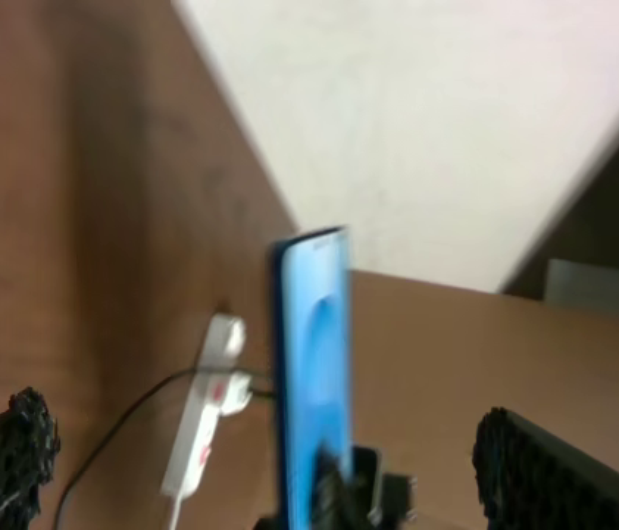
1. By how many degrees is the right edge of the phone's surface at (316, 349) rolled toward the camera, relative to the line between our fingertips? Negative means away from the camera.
-62
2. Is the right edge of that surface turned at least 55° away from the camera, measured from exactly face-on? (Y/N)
Y
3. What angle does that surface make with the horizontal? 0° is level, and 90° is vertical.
13°
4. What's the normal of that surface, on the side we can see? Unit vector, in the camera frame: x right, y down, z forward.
(0.92, 0.04, -0.39)
